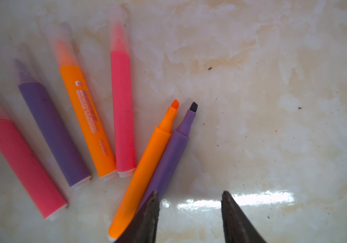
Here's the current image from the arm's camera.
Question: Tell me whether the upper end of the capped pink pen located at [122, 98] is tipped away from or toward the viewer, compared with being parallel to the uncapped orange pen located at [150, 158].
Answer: Away

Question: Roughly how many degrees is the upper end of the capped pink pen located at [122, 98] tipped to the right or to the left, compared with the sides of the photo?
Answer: Left by 3°

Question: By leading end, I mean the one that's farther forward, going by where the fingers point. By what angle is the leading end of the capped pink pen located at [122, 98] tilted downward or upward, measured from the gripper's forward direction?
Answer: Up by 62°

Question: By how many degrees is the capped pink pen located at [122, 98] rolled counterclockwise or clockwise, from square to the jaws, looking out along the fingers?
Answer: CCW by 5°

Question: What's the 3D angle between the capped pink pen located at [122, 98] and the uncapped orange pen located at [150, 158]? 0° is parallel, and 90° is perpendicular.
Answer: 31°

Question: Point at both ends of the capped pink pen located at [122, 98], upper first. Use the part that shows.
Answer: [117, 6] and [127, 176]

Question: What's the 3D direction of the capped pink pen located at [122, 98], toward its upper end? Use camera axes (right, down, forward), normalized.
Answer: x=-0.07, y=-1.00, z=0.03

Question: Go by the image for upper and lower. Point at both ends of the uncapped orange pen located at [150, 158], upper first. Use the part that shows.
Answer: [177, 100] and [114, 239]

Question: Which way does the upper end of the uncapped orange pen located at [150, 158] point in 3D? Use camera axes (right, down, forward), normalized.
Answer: x=0.44, y=-0.90, z=-0.06

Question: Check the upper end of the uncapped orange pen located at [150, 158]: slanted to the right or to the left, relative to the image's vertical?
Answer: Right

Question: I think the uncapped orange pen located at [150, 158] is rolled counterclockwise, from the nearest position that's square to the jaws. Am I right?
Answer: Nope

